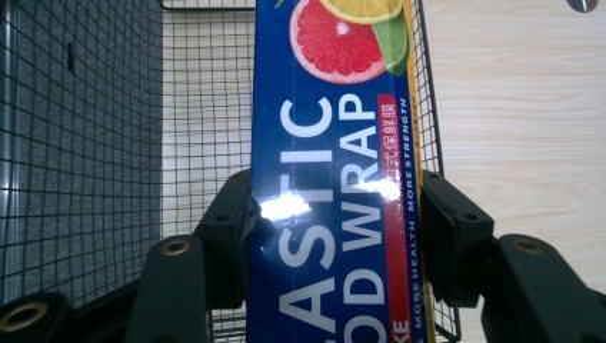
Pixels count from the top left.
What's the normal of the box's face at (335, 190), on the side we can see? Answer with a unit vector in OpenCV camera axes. (-0.05, -0.20, -0.98)
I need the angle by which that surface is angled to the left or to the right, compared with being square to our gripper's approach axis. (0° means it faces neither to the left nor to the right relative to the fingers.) 3 degrees left
